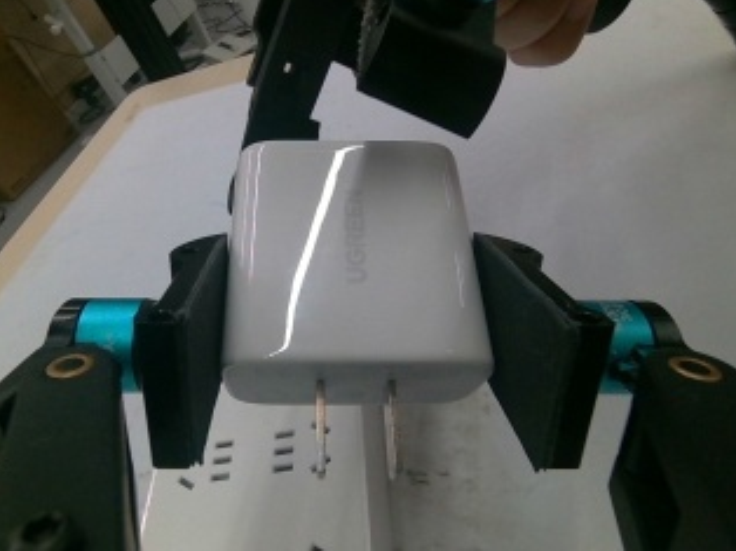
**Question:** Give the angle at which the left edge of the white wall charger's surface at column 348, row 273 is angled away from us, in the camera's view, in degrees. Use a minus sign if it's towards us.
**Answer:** -4

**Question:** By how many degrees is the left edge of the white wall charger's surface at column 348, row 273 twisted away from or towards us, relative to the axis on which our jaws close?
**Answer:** away by 1°

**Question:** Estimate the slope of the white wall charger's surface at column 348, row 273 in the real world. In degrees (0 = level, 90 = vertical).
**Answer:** 25°

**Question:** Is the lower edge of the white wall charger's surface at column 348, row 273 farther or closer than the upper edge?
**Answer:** closer

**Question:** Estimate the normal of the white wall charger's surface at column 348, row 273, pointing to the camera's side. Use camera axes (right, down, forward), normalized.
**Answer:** (0.09, -0.48, -0.87)

